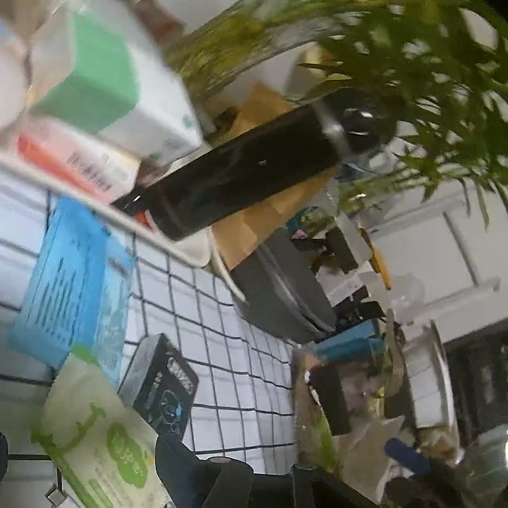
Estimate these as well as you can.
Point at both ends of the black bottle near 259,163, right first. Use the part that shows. 386,103 and 132,234
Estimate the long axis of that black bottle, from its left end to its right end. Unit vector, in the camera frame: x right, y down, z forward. (0.89, -0.40, -0.22)
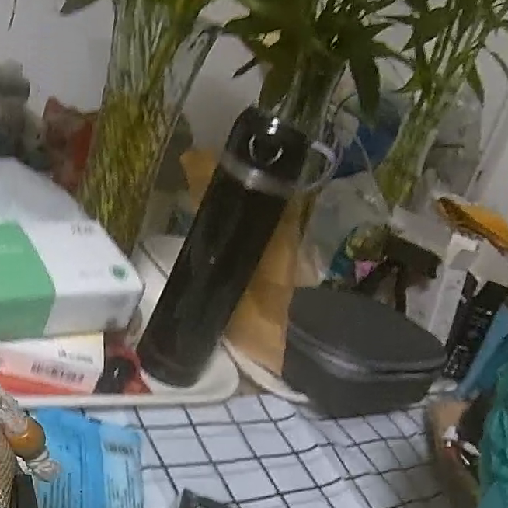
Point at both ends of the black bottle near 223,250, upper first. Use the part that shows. 283,119 and 156,378
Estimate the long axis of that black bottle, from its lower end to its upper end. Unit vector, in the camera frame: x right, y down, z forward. (0.45, -0.84, -0.29)
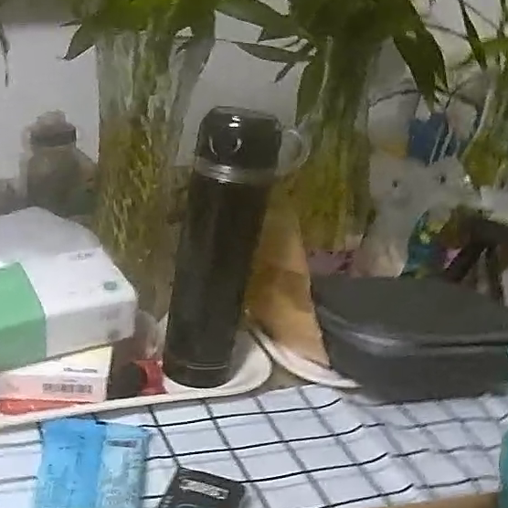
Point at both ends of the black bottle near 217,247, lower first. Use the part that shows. 191,387 and 246,109
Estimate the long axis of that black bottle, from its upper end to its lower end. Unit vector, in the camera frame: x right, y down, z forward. (-0.20, 0.92, 0.34)
